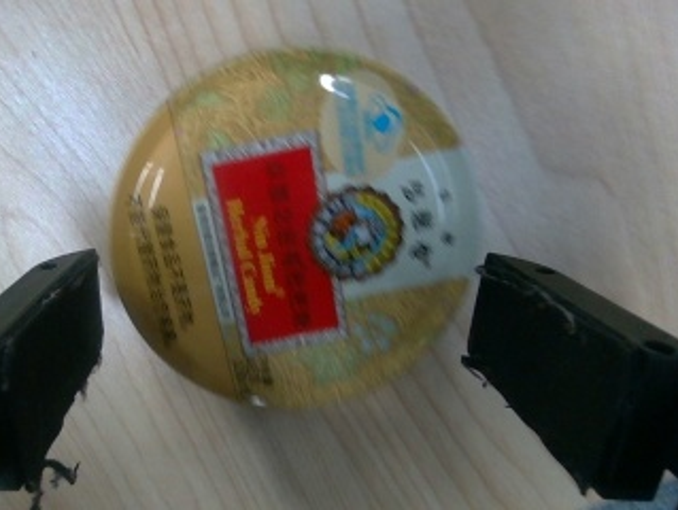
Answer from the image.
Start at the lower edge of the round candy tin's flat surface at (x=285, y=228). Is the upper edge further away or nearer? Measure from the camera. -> nearer
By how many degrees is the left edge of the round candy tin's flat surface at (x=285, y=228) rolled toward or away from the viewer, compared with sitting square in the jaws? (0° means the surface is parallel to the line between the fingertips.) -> toward by 1°
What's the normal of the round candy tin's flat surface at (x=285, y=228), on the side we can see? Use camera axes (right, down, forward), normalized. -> (0.22, 0.28, -0.93)
